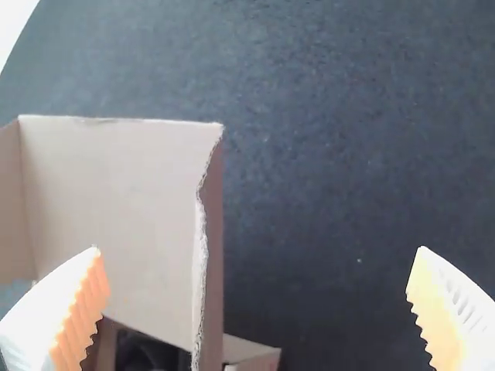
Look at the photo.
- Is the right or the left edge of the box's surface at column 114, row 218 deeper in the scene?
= left
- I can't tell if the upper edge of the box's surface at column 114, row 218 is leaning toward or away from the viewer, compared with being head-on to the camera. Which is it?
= toward
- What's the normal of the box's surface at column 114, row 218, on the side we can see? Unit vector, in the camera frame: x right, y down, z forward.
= x=-0.37, y=0.10, z=-0.92
